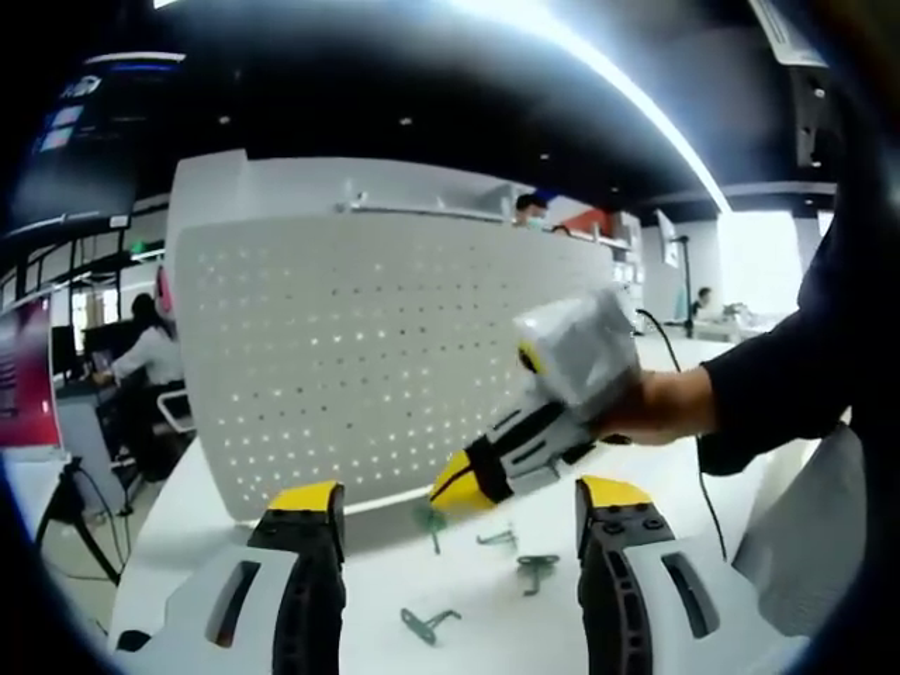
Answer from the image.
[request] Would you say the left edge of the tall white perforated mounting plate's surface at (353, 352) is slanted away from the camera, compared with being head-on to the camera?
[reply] no
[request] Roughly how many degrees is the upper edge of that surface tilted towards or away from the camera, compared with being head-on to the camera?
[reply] towards by 8°
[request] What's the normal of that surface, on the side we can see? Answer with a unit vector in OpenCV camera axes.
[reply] [0.46, 0.09, -0.88]
